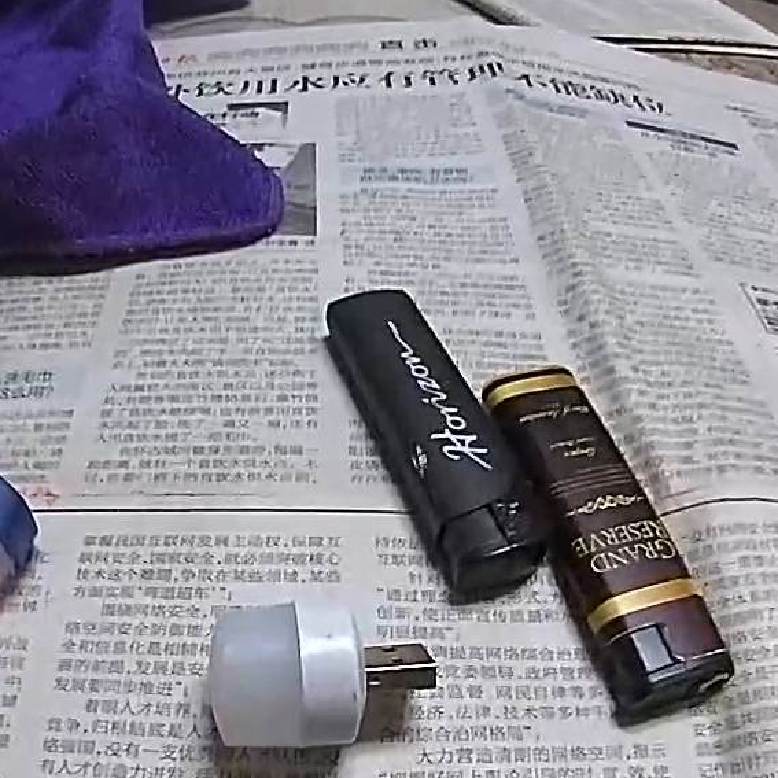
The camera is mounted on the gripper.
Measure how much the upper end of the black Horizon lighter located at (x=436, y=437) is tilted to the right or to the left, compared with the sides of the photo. left by 27 degrees
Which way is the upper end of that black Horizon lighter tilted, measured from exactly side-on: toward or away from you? away
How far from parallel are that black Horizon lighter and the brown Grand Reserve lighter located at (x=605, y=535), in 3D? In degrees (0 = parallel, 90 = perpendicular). 5 degrees
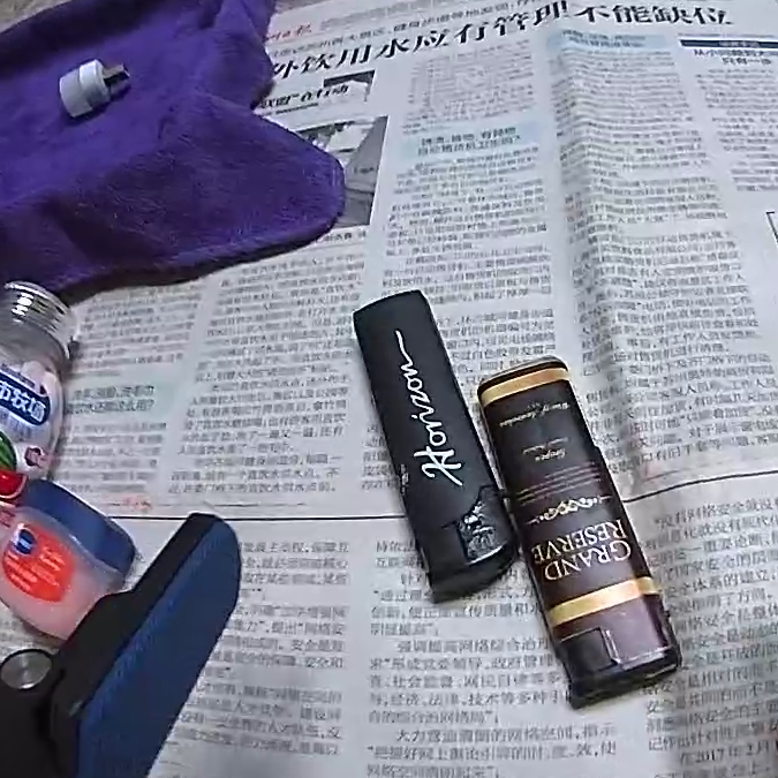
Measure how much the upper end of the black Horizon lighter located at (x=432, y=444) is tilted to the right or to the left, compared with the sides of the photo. left by 17 degrees
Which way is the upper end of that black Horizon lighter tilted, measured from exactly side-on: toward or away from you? away
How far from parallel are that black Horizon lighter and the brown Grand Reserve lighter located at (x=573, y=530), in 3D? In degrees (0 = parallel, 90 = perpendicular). 3 degrees
